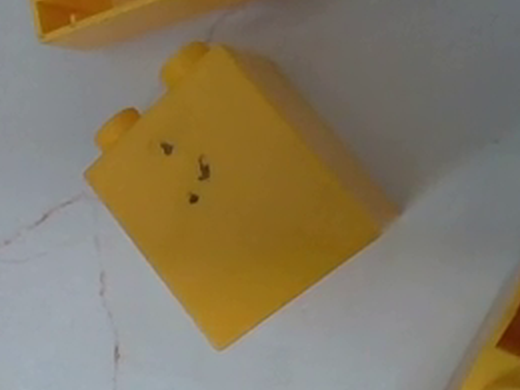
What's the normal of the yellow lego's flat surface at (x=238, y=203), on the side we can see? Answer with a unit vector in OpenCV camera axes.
(-0.25, 0.07, -0.97)

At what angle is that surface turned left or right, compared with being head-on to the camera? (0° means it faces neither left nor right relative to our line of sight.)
left by 16°

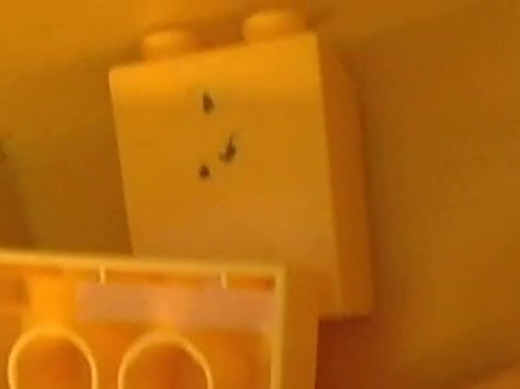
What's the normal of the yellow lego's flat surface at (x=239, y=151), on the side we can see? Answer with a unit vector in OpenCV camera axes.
(-0.26, -0.09, -0.96)

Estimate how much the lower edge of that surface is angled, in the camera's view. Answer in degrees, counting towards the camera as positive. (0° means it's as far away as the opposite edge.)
8

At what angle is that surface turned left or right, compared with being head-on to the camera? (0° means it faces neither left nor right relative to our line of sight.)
left by 16°

